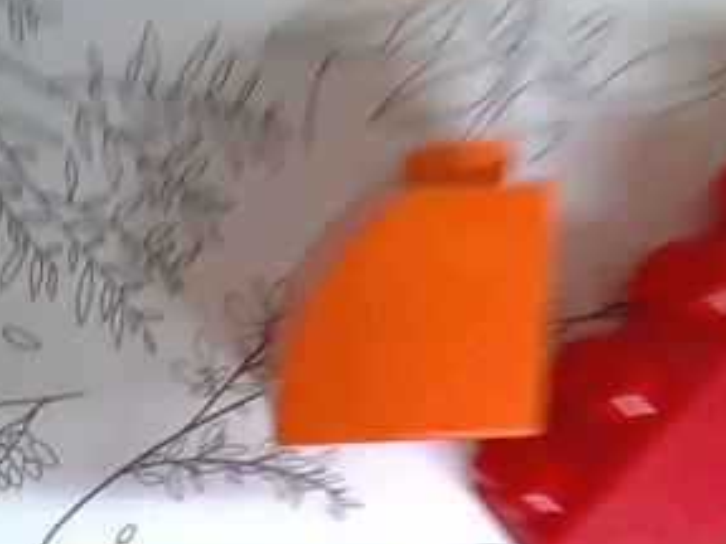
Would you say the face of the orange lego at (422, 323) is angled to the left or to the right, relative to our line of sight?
To the right.
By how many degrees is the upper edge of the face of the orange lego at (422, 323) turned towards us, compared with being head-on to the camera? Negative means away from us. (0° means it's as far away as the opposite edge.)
7
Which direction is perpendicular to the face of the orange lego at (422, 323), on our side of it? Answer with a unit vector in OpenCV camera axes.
(0.12, 0.07, -0.99)
